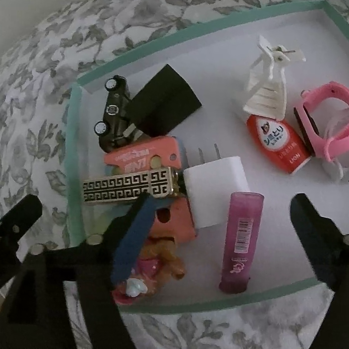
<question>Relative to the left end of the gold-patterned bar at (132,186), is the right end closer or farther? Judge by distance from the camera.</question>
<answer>closer</answer>
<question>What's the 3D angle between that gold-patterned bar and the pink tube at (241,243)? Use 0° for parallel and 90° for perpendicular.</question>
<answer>71 deg</answer>
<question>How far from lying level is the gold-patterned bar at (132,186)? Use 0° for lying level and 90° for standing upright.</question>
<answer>1 deg</answer>
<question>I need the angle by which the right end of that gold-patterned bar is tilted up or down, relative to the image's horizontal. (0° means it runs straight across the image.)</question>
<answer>9 deg up</answer>
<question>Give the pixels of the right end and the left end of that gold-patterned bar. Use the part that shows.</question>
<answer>(183,178) and (82,193)</answer>
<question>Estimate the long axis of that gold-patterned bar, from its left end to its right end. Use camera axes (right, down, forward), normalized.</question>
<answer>(0.92, -0.18, -0.36)</answer>
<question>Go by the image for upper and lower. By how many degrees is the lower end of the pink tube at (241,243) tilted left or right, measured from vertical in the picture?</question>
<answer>10 deg left</answer>
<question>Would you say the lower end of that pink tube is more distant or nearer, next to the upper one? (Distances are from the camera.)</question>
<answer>more distant</answer>
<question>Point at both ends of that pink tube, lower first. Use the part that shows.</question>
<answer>(231,294) and (250,191)</answer>
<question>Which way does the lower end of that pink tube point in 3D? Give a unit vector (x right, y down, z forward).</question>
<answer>(-0.05, 0.94, 0.34)</answer>
